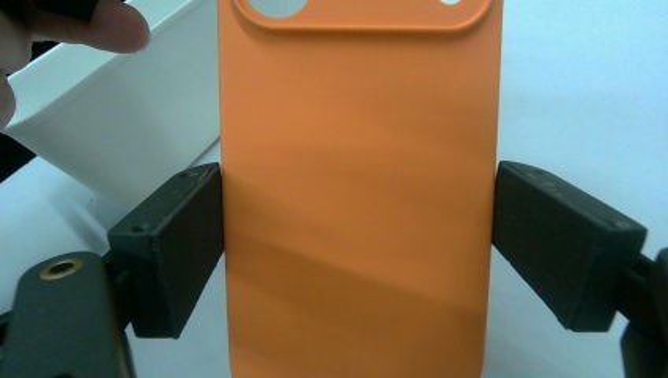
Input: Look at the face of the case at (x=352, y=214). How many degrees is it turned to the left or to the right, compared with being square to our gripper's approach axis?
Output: To the left by 2°.
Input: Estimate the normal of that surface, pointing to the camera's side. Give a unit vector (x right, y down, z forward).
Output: x=-0.03, y=0.03, z=-1.00
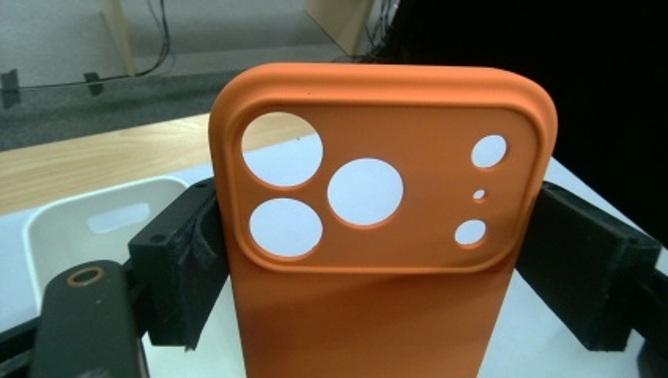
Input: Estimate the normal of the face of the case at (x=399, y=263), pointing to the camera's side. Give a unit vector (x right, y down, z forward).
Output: x=0.01, y=0.41, z=-0.91
